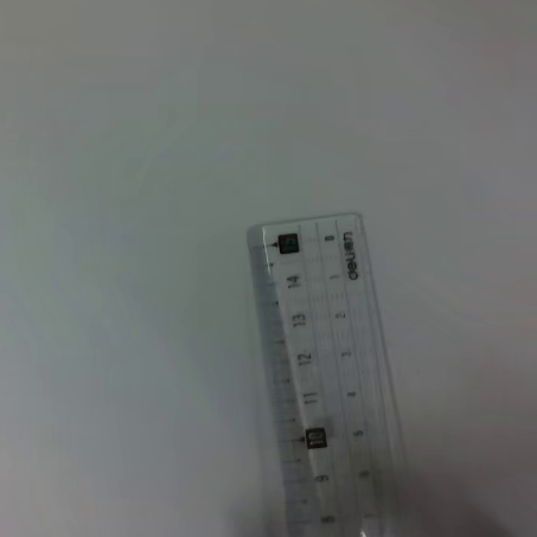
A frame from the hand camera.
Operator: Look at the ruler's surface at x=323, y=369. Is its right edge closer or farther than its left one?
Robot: Farther
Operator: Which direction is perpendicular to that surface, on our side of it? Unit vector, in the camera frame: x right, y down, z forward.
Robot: [0.08, 0.01, -1.00]
